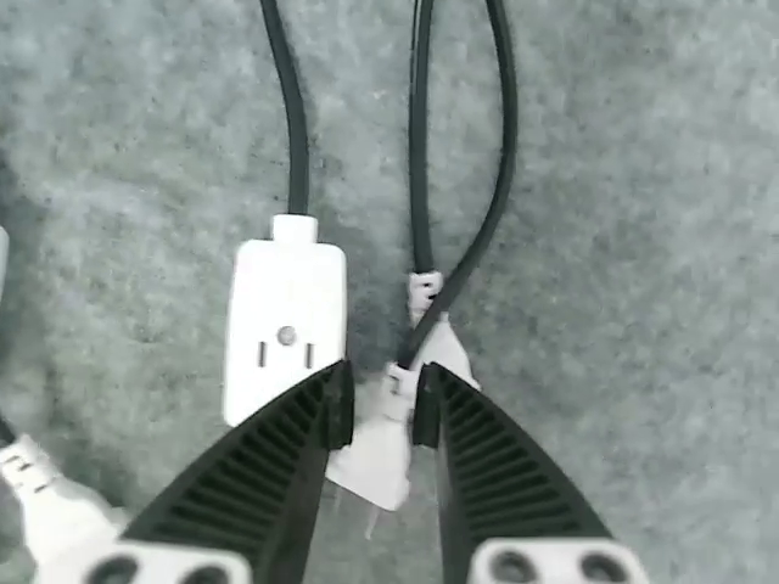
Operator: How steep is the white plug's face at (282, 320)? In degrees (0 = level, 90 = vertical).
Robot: 7°
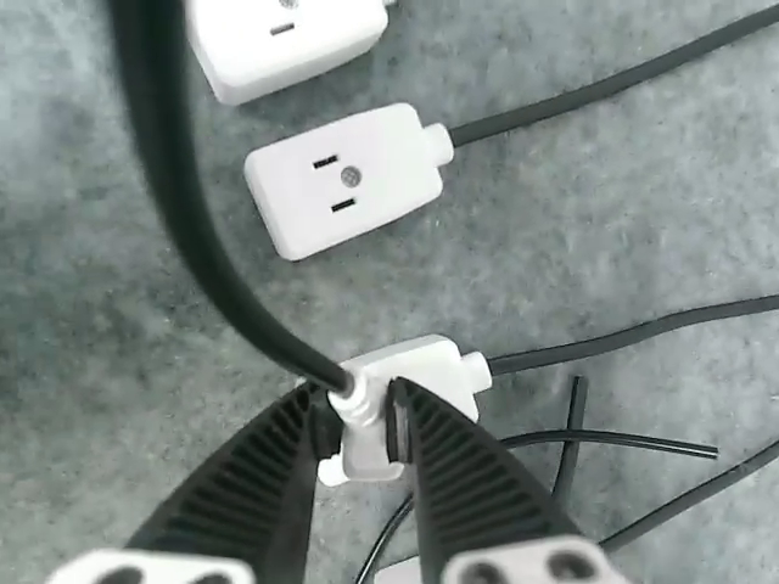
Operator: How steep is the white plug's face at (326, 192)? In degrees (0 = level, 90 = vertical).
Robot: 2°
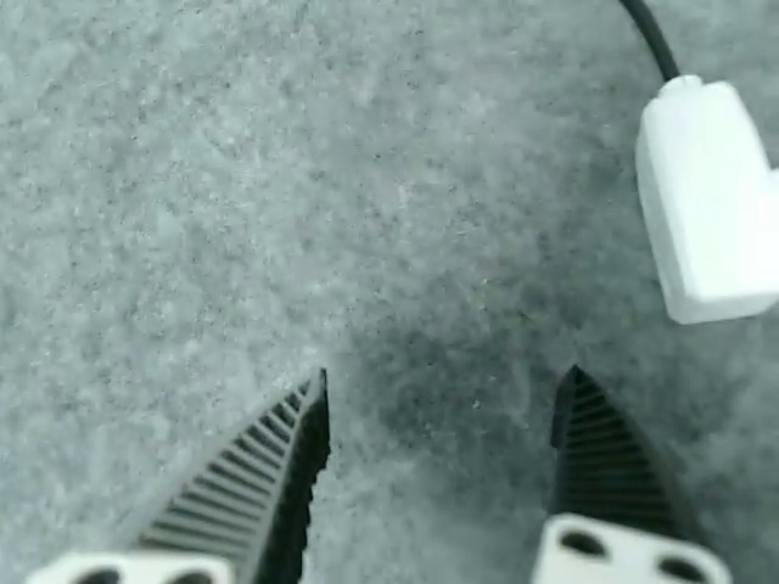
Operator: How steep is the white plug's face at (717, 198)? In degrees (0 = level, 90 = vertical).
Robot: 9°
